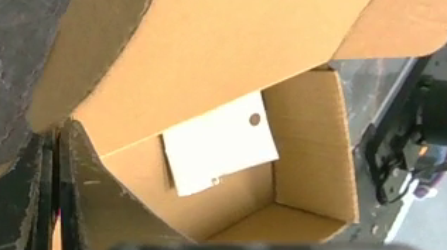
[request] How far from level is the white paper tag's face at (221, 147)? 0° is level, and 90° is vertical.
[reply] 16 deg
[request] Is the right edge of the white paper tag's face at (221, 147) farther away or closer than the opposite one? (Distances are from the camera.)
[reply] Farther away
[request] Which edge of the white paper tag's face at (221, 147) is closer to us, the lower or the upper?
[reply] Upper
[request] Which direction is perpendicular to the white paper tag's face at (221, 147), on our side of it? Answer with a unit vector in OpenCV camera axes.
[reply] x=0.60, y=0.18, z=-0.78
